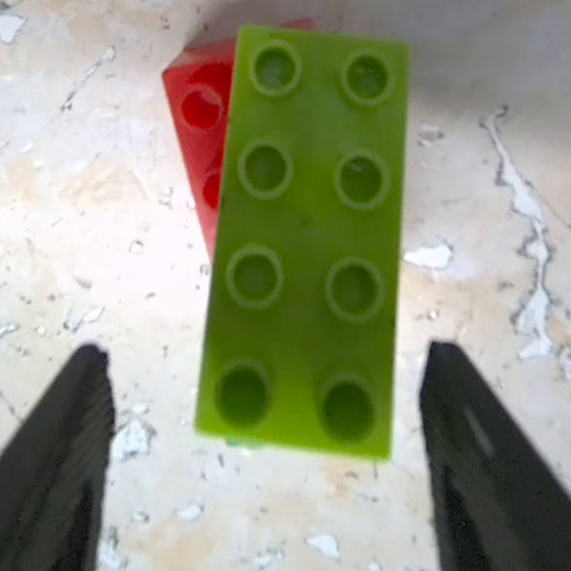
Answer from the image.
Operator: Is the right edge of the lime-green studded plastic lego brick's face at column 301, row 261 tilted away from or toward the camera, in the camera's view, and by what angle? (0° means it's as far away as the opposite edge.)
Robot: away by 3 degrees
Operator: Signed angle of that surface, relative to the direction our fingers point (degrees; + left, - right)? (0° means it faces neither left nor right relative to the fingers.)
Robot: 2
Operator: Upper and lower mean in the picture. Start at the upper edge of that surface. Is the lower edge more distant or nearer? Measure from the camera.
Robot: more distant
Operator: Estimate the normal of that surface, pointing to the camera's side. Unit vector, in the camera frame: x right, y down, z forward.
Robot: [0.02, 0.18, -0.98]
